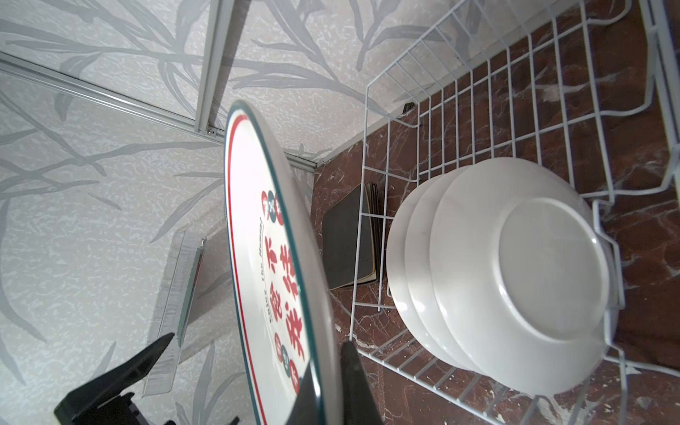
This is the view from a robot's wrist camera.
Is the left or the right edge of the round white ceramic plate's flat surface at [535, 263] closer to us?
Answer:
Left
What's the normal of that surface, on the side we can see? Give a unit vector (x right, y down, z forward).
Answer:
(0.20, -0.20, -0.96)
